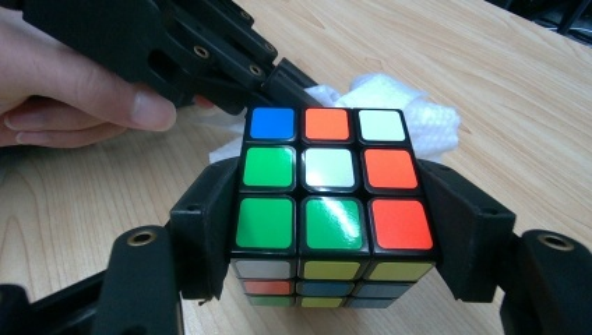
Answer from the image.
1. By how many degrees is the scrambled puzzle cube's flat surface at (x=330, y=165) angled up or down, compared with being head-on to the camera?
up by 36 deg
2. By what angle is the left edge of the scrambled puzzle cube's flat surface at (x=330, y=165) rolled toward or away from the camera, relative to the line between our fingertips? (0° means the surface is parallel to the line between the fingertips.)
0 deg
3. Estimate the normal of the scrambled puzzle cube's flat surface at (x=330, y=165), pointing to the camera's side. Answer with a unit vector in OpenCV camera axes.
(0.01, -0.58, -0.81)
